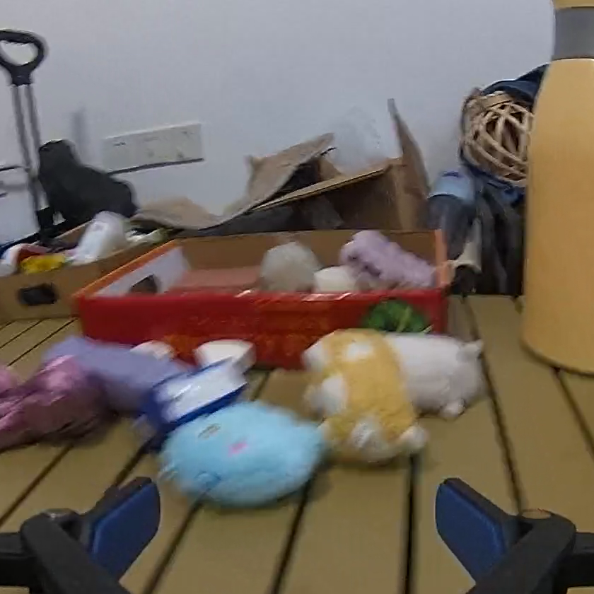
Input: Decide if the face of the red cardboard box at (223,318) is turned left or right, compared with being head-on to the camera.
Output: left
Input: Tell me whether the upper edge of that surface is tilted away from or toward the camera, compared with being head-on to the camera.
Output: toward
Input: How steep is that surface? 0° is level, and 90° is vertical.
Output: 89°
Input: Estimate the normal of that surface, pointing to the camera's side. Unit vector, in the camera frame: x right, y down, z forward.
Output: x=-0.23, y=0.32, z=-0.92
